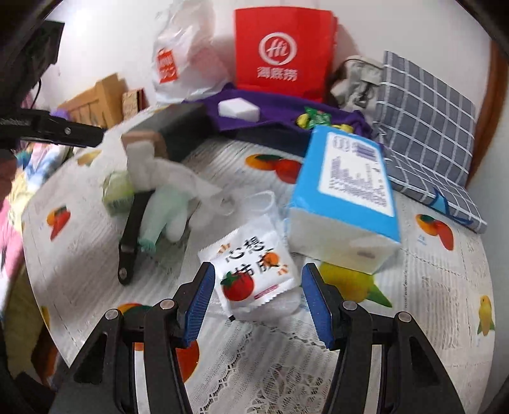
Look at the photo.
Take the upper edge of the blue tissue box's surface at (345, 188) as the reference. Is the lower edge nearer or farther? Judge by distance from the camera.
Nearer.
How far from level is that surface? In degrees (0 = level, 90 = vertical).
2°.
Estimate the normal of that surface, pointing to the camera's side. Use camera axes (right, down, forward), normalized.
(0.01, -0.67, -0.74)
